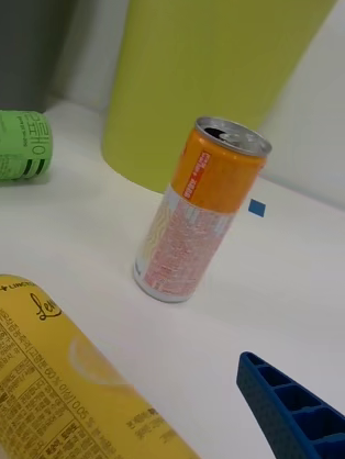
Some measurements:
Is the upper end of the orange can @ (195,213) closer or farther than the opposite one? closer
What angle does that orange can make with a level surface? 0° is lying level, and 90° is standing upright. 88°
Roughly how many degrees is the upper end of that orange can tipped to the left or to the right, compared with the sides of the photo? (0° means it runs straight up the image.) right by 24°
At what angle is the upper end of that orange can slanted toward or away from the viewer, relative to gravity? 0°
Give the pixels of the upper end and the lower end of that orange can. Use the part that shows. (235,123) and (157,298)
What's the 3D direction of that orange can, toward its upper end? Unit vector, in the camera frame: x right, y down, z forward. [0.33, -0.80, -0.50]
